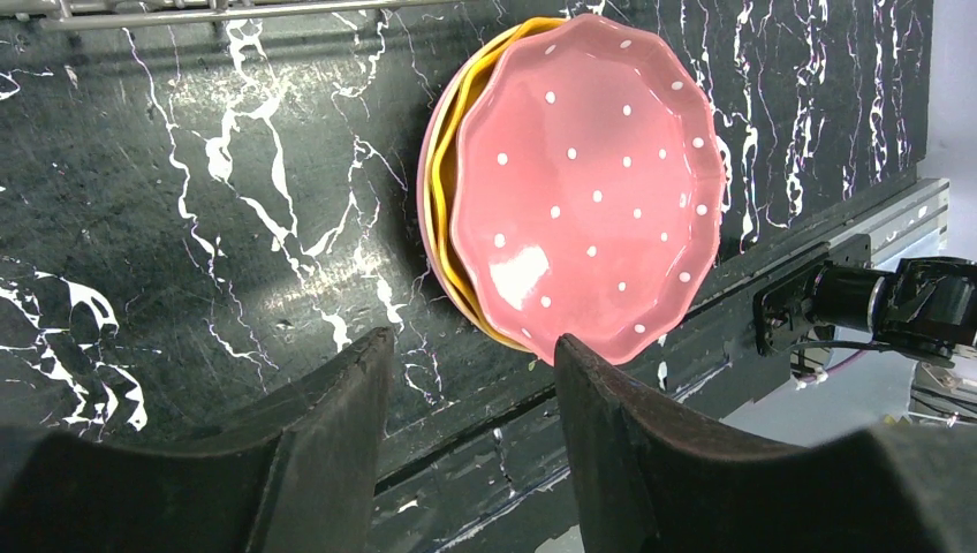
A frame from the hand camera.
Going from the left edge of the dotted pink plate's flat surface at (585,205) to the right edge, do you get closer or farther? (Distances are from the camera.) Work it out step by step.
Normal (right, down, forward): [0.47, 0.13, -0.88]
Result: farther

